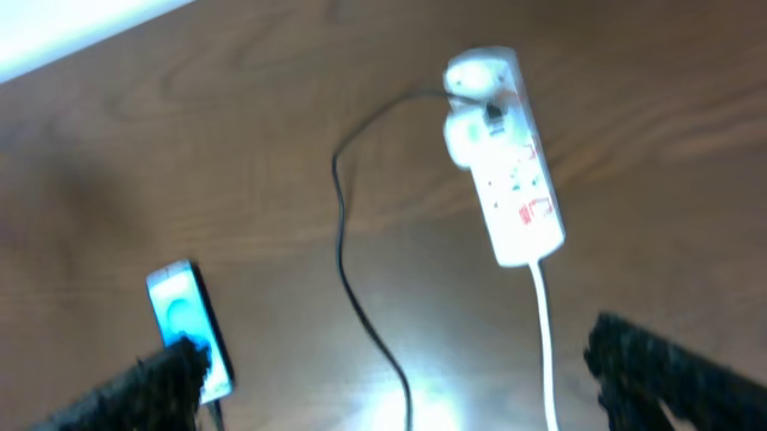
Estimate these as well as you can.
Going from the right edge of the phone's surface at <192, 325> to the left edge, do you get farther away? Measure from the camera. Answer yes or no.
Yes
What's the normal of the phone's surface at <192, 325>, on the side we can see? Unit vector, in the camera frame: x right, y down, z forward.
x=-0.25, y=-0.03, z=-0.97
